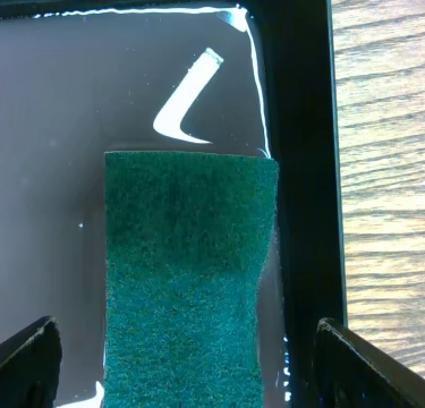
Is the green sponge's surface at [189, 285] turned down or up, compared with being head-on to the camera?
down
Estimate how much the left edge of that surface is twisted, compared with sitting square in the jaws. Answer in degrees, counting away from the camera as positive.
-3
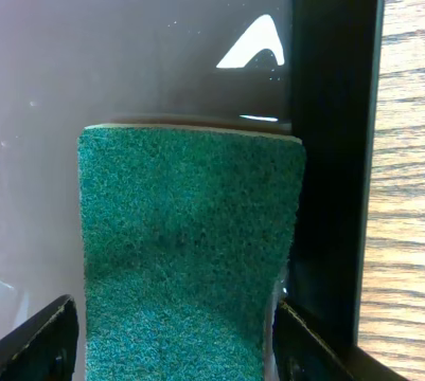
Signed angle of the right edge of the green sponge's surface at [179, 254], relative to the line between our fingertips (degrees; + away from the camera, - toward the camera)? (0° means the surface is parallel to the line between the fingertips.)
-3
